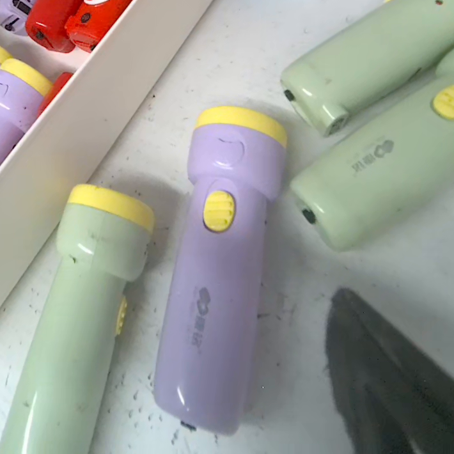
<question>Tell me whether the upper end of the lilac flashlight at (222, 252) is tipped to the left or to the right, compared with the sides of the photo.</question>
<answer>to the right</answer>
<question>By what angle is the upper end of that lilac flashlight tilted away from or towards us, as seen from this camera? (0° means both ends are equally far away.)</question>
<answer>away from us by 10°</answer>
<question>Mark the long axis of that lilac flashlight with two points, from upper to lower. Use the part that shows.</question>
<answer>(245, 108) and (194, 428)</answer>
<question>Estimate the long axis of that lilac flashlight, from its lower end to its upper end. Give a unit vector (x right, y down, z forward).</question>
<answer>[0.20, -0.96, 0.21]</answer>
